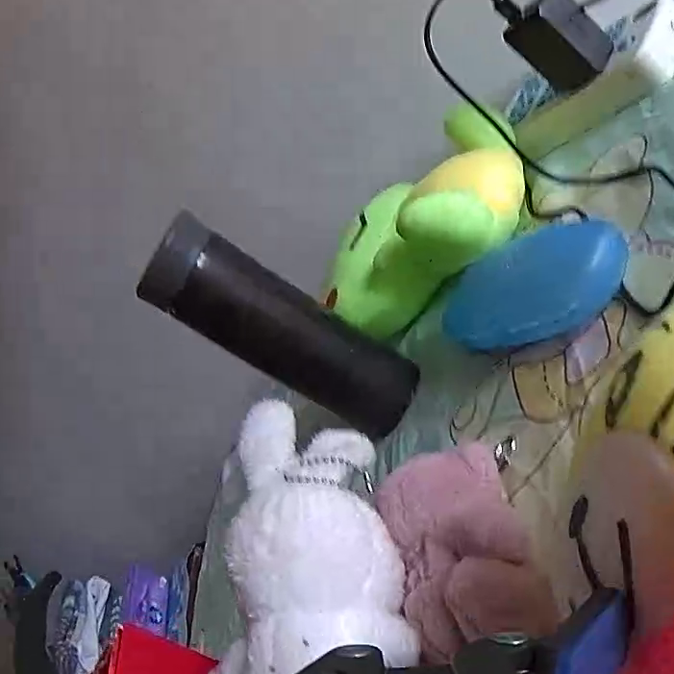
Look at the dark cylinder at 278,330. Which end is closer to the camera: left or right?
left

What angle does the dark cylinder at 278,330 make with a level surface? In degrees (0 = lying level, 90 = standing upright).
88°

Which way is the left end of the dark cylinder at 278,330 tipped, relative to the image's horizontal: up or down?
up

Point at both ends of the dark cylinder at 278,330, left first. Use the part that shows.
157,248 and 406,409

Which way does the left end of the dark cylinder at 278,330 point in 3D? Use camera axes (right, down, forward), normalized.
x=-0.83, y=-0.51, z=-0.21

